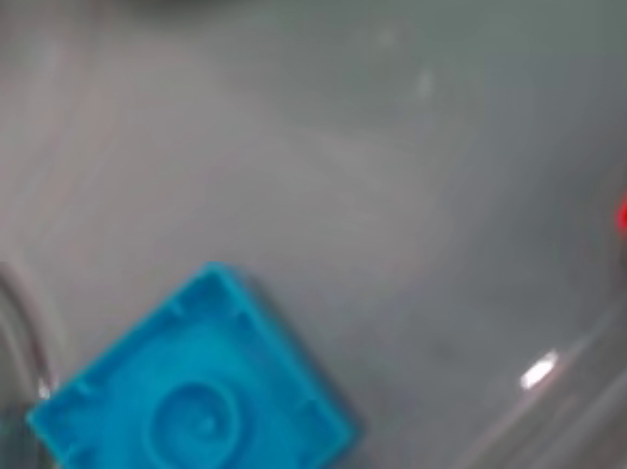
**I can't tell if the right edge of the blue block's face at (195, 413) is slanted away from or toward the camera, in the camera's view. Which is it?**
toward

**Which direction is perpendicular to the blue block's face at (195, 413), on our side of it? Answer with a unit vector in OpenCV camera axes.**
[-0.24, -0.08, -0.97]

